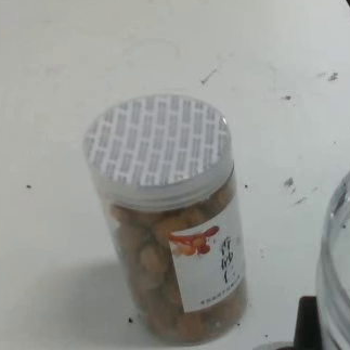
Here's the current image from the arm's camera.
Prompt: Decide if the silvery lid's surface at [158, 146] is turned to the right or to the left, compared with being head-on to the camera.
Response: To the left

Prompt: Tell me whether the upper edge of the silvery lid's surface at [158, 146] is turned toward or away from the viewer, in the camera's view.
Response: Away from the viewer

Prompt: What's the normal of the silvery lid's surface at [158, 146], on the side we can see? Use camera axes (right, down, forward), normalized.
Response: x=-0.13, y=-0.74, z=-0.66

